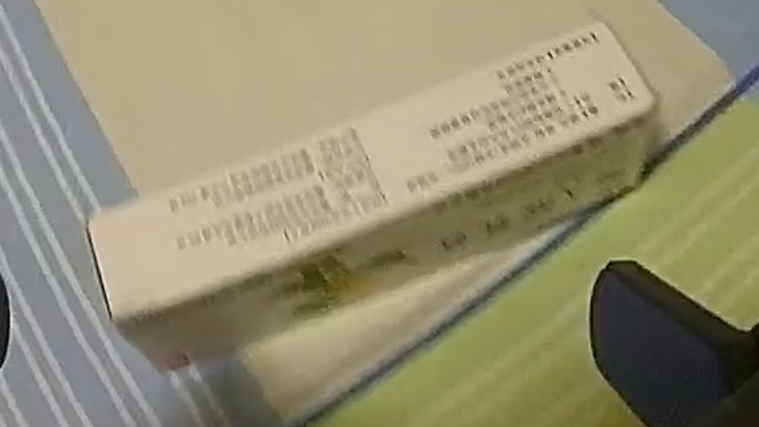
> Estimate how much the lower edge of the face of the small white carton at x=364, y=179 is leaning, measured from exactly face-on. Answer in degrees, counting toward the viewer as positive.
23
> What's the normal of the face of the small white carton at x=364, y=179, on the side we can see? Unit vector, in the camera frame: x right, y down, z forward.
[-0.06, -0.36, -0.93]
